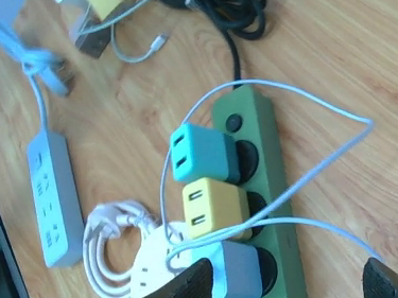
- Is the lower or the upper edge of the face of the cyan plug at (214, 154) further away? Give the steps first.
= Normal (right, down, forward): [0.58, -0.41, -0.71]
Result: the upper edge
